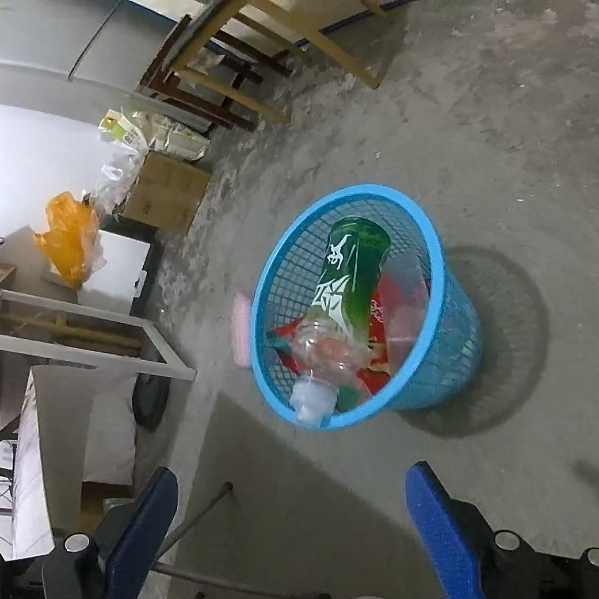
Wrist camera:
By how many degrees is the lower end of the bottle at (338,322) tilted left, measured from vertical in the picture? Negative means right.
15

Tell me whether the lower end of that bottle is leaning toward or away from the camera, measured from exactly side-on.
Toward the camera.

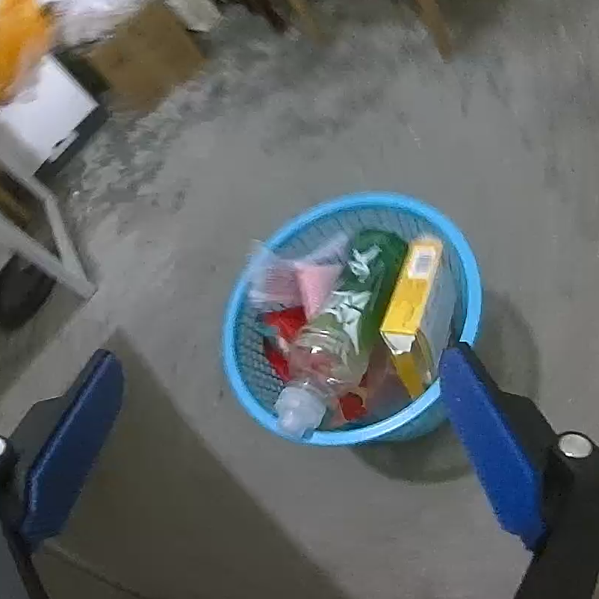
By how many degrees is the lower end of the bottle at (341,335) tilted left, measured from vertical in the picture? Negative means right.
26

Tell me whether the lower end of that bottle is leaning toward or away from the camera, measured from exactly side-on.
Toward the camera.

